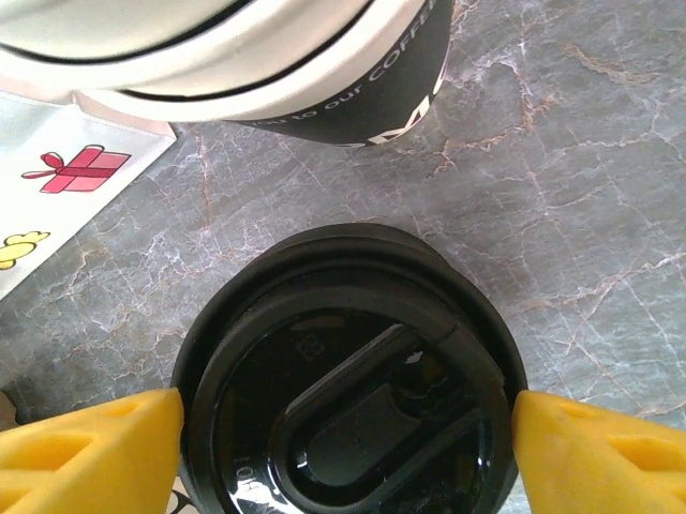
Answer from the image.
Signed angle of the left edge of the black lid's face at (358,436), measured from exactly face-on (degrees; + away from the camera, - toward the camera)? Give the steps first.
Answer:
Normal (right, down, forward): (-0.10, 0.14, -0.99)
Result: 4
